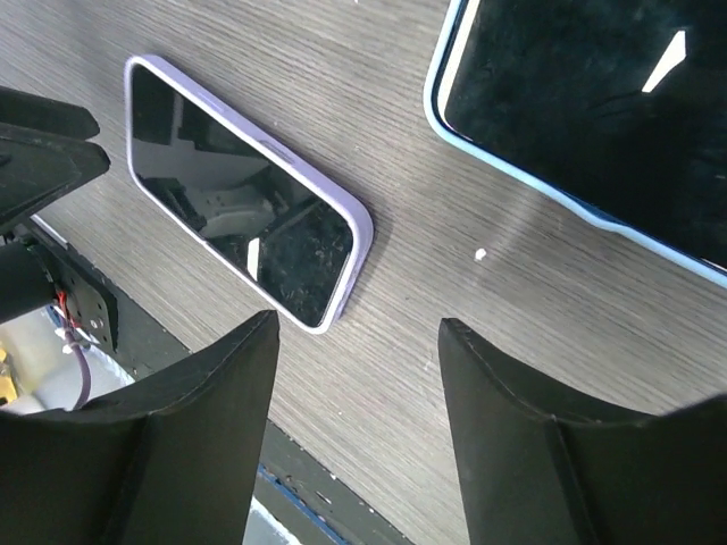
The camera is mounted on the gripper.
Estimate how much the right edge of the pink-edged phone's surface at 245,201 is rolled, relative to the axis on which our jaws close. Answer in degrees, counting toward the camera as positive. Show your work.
Normal (right, down, forward): x=-0.56, y=0.40, z=-0.73
Line between the fingertips: x=1.00, y=0.01, z=0.00
Result: 34
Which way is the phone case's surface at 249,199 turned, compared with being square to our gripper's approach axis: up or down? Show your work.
Normal (right, down, forward): x=-0.56, y=0.39, z=-0.73
Fingers: x=0.01, y=-0.77, z=0.64
Result: up
